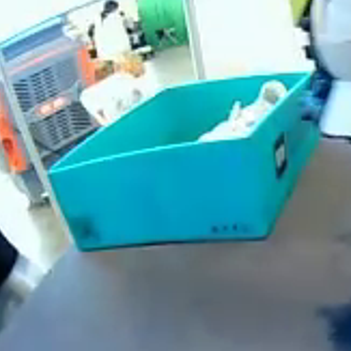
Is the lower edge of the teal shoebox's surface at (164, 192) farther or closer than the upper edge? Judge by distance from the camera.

farther

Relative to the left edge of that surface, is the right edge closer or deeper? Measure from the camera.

closer

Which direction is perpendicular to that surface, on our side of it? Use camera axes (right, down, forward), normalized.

[-0.39, 0.46, -0.80]

